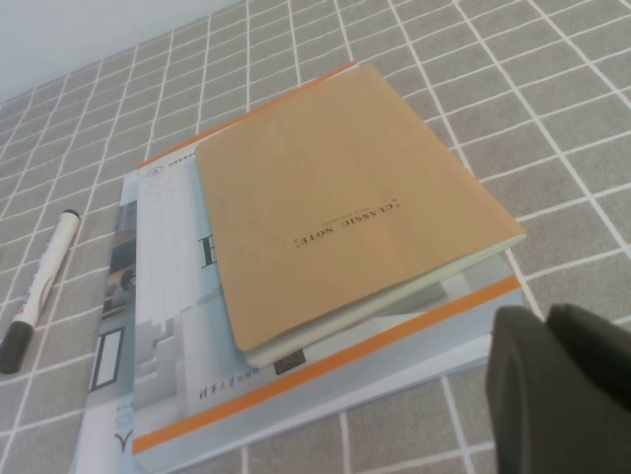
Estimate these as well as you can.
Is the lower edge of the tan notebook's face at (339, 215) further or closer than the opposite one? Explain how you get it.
Normal (right, down, forward): x=-0.37, y=-0.70, z=-0.61
Result: closer

